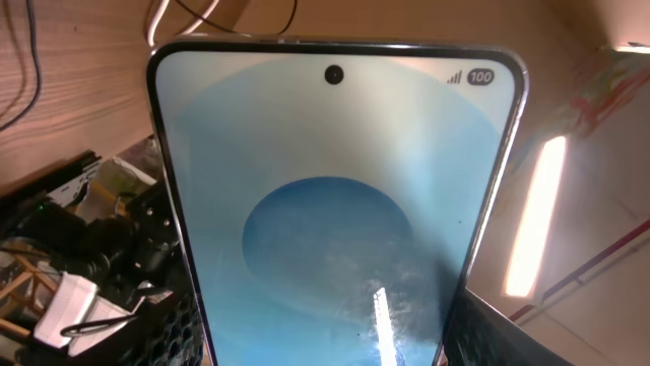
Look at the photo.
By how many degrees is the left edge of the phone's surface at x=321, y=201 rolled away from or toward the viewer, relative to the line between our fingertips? Away by 1 degree.
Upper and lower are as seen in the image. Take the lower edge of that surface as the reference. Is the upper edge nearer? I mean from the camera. Yes.
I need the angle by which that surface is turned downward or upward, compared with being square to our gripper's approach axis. 0 degrees.
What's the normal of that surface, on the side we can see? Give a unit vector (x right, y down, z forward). (-0.02, 0.44, -0.90)
